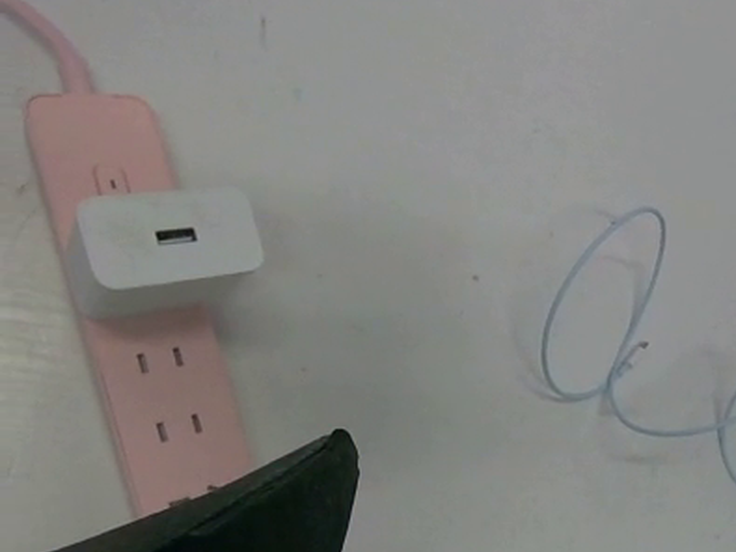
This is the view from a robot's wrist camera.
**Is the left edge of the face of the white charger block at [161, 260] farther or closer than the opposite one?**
Closer

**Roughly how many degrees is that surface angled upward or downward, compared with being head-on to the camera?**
Up by 15°

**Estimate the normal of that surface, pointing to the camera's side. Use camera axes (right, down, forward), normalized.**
x=0.38, y=-0.25, z=-0.89

